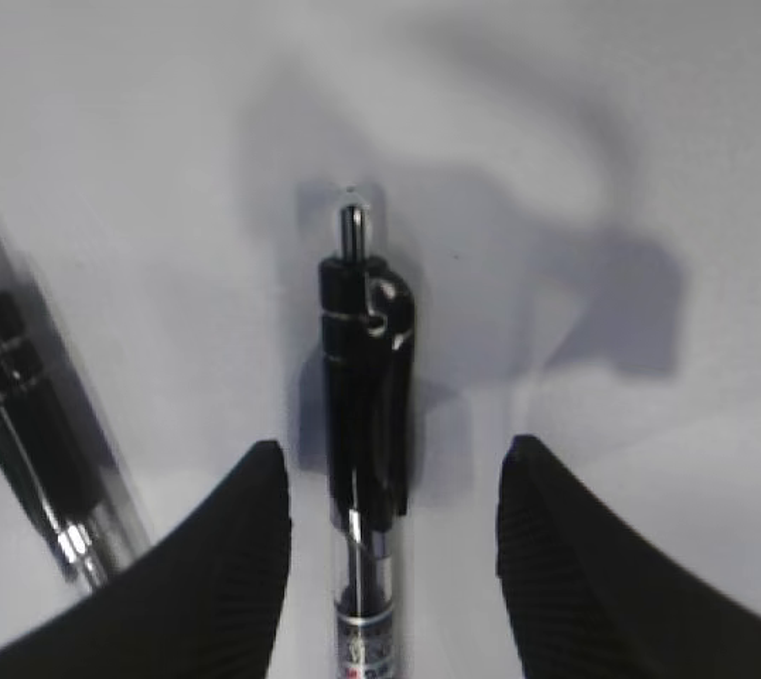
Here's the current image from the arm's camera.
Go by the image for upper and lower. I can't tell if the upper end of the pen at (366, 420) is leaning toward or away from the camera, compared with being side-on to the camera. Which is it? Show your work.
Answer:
Ends: upper (368, 191); lower (363, 678)
Axis, lower to upper (right, down, forward): x=0.01, y=-0.94, z=-0.33
Result: toward
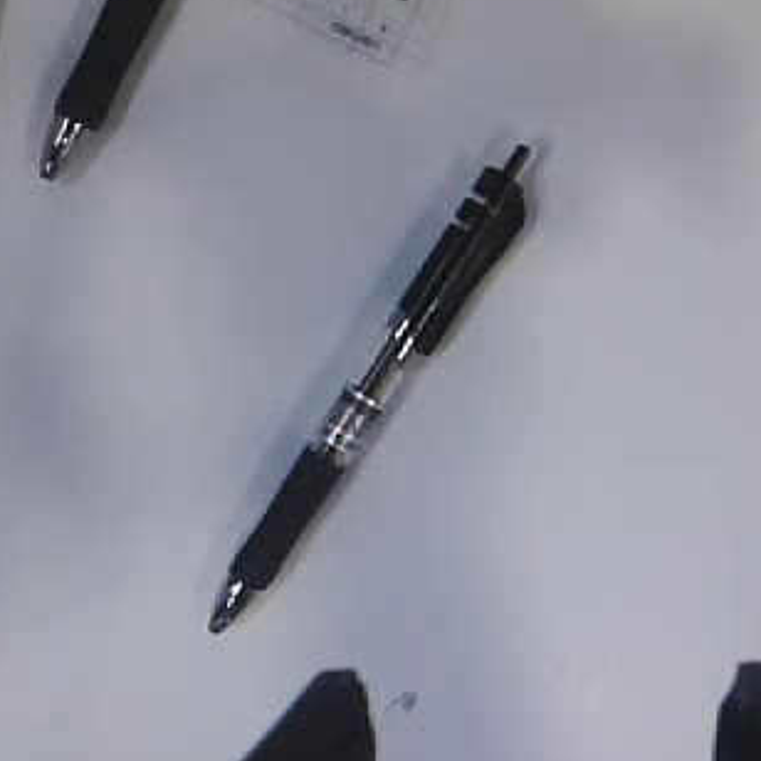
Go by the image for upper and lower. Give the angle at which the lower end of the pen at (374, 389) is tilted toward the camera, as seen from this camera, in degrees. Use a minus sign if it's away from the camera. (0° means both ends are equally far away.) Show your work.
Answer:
Ends: lower (211, 631); upper (533, 152)
Axis, upper to lower (right, down, forward): x=-0.55, y=0.83, z=0.10
Result: -6
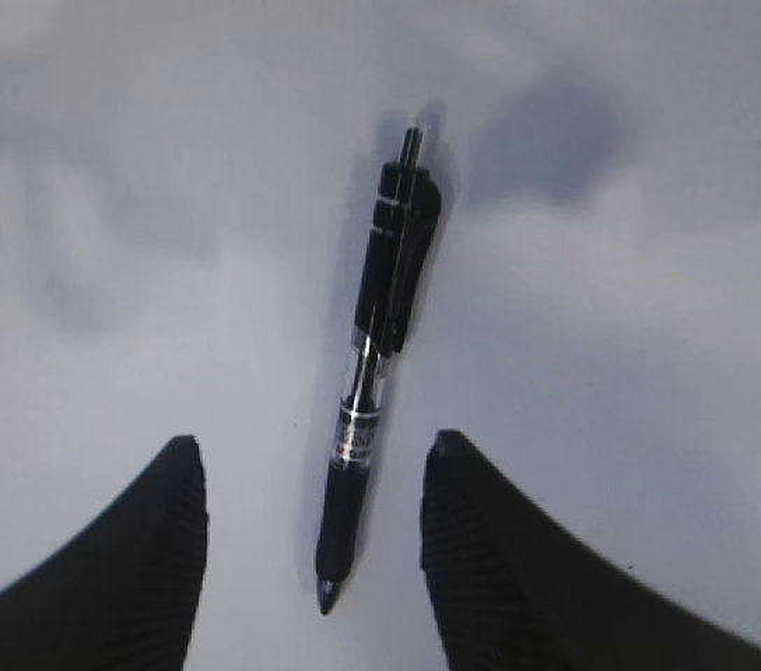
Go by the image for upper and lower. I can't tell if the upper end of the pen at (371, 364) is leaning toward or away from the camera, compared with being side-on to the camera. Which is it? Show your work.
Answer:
Ends: upper (419, 128); lower (320, 613)
Axis, lower to upper (right, down, forward): x=0.19, y=-0.91, z=-0.38
Result: toward
